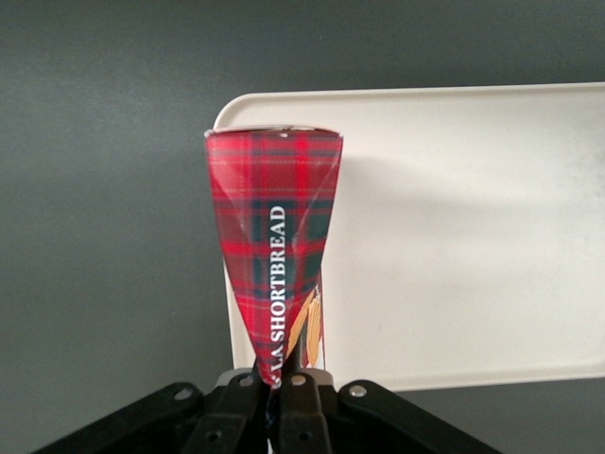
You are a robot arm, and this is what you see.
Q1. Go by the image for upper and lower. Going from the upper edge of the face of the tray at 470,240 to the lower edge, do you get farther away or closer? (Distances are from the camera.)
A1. Farther away.

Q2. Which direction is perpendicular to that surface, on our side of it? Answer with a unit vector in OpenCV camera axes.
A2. (0.05, 0.19, -0.98)

